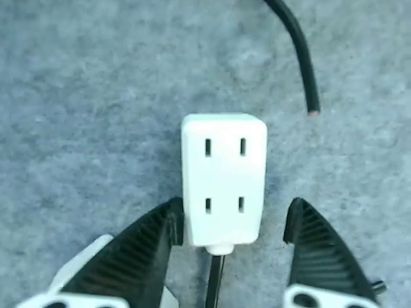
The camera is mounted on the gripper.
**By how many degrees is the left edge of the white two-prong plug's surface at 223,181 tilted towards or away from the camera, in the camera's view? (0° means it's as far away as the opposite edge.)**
towards the camera by 8°

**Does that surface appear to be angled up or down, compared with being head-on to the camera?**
down

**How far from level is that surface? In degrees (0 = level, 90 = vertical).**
3°

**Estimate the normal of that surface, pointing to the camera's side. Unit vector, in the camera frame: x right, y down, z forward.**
(0.07, 0.25, -0.96)

